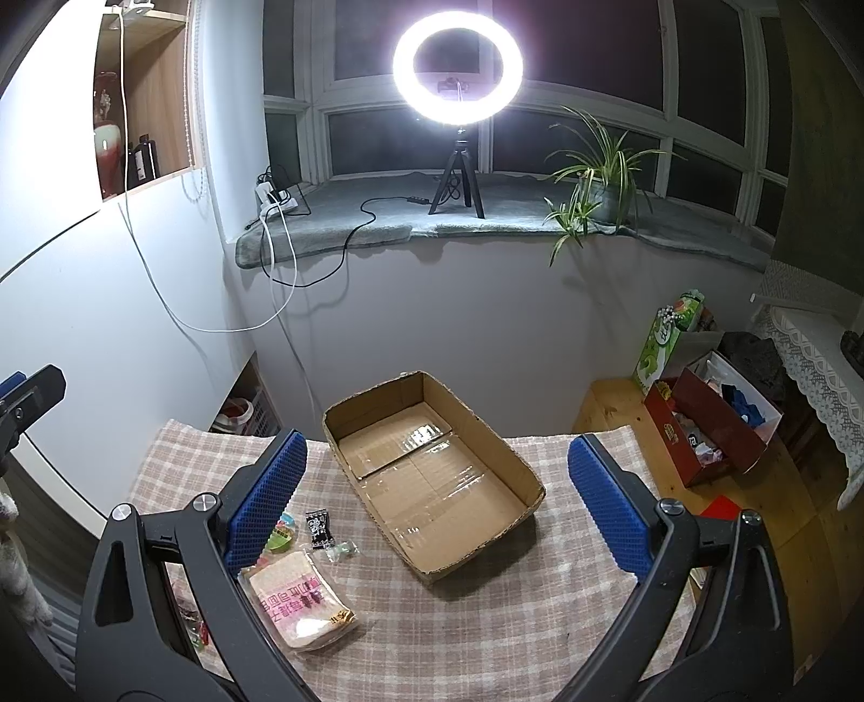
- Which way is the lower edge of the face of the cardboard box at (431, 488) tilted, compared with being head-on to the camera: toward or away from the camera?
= toward the camera
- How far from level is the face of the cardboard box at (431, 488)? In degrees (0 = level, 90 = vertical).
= 3°
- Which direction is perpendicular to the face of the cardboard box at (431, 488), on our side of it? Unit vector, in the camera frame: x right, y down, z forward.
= x=0.01, y=-0.79, z=-0.61
